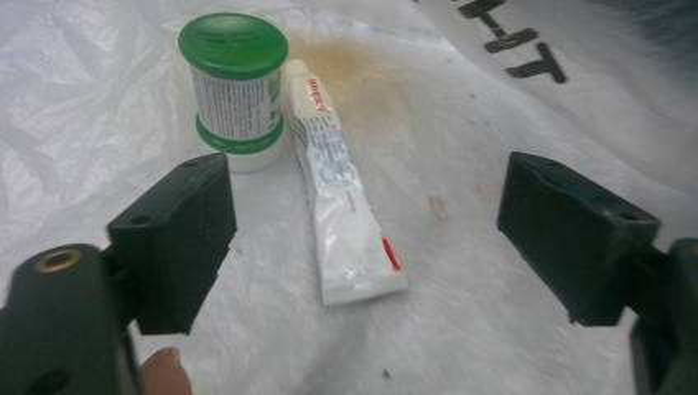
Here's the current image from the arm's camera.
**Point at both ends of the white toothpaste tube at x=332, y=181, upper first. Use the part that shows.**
x=295, y=59 and x=368, y=300

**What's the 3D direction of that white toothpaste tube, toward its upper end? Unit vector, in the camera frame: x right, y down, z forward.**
[-0.27, -0.86, 0.44]

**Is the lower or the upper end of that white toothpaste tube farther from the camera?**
The upper end

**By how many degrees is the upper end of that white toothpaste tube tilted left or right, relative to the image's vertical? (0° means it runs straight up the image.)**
17° left

